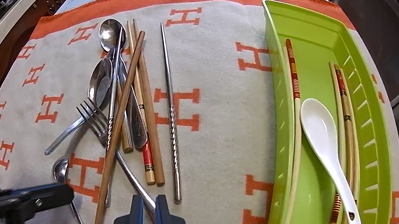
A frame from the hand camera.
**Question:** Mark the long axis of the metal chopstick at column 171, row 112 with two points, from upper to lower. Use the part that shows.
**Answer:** column 161, row 22 and column 177, row 203

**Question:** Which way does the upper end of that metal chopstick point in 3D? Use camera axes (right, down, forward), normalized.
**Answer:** [-0.13, -0.86, 0.49]

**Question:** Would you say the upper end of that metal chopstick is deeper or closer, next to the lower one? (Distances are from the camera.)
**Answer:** deeper

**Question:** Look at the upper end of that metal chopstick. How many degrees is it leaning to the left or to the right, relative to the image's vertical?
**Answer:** 5° left

